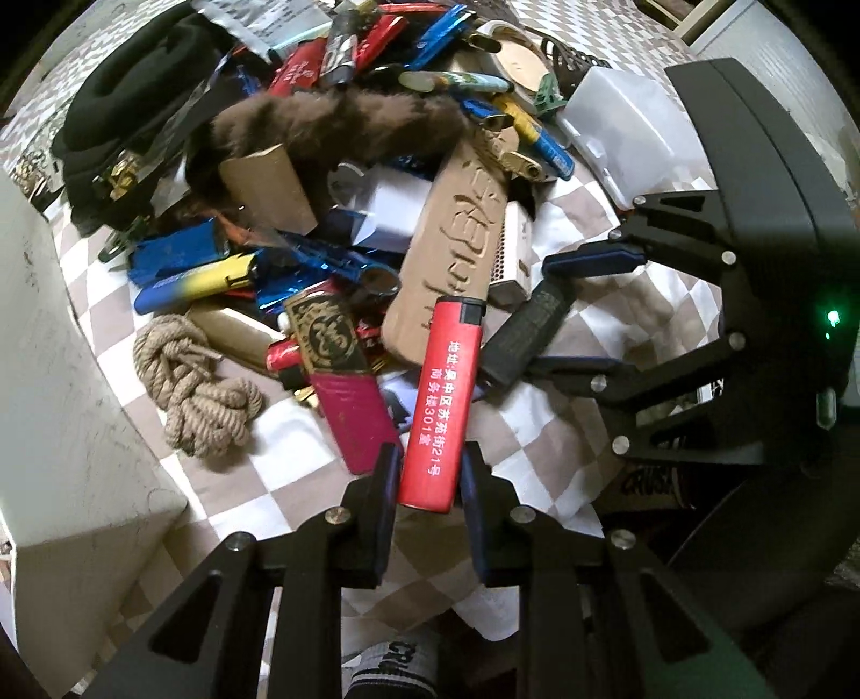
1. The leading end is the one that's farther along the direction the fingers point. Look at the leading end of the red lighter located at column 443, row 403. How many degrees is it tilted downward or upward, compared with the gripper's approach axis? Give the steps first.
Ends: upper column 459, row 295; lower column 425, row 511
Axis, lower to upper (right, down, forward): (0.16, -0.97, 0.18)
Fingers: (-0.02, -0.21, 0.98)
Result: 68 degrees up
